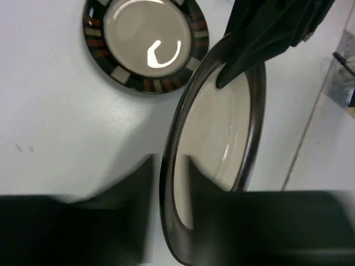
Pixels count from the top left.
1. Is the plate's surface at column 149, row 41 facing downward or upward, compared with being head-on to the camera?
up
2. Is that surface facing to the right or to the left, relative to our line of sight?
right
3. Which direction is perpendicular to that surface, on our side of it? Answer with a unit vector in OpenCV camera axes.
(0.31, -0.08, -0.95)
